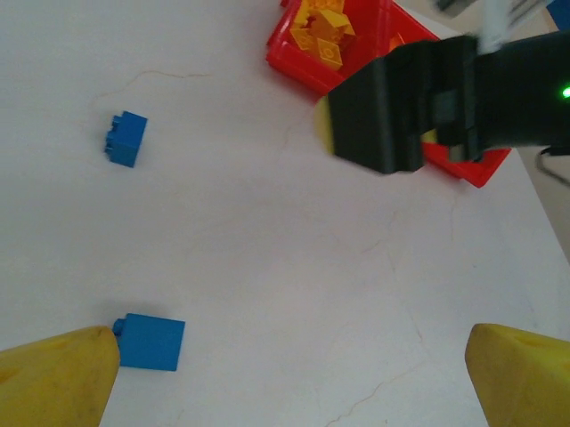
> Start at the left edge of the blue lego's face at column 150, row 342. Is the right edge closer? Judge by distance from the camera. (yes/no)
No
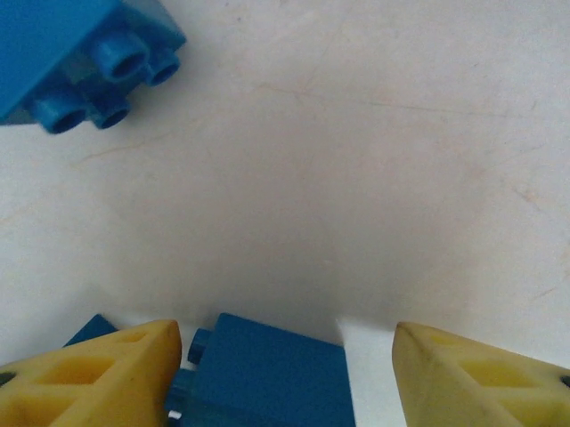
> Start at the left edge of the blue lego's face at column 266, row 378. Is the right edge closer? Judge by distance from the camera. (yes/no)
No
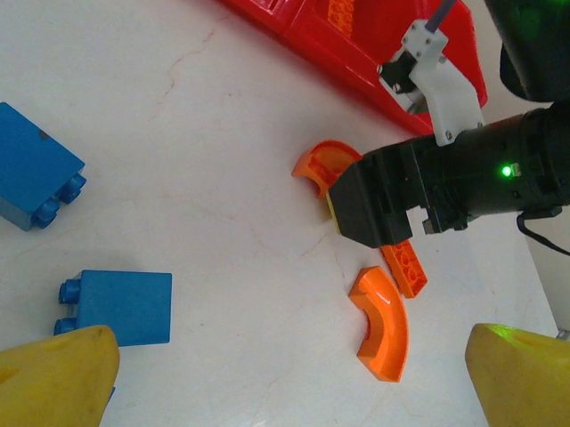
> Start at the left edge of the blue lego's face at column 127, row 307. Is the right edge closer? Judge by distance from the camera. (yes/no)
No
